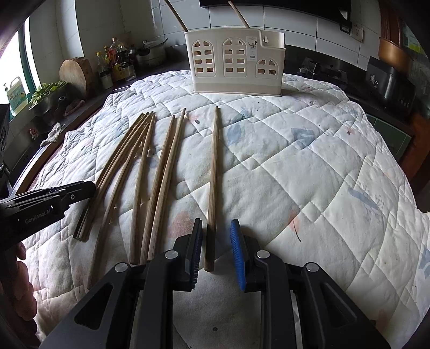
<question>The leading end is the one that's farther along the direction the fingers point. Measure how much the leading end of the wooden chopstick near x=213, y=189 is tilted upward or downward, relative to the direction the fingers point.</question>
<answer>up by 37°</answer>
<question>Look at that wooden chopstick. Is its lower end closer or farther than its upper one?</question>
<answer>closer</answer>
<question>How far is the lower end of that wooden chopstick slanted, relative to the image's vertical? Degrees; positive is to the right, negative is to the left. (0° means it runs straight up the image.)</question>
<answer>-3</answer>
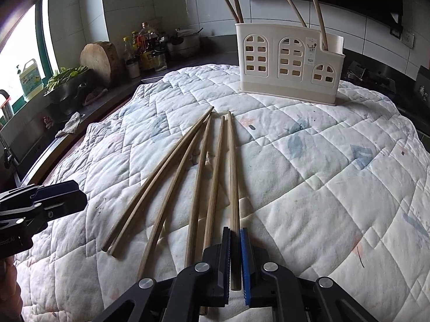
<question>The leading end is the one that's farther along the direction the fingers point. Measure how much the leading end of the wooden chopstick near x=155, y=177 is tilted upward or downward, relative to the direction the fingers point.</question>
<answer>up by 39°</answer>
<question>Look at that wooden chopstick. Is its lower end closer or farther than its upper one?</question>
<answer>closer</answer>
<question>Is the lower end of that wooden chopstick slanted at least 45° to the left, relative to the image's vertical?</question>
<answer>no</answer>
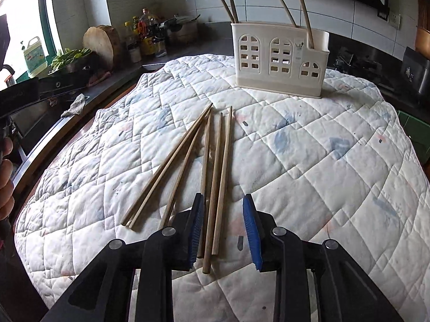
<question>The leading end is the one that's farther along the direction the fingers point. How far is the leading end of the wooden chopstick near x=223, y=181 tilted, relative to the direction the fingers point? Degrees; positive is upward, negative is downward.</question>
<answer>32</answer>
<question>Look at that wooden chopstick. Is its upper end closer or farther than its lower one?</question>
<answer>farther</answer>
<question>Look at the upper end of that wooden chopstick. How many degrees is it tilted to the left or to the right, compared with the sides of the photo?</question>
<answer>right by 6°</answer>
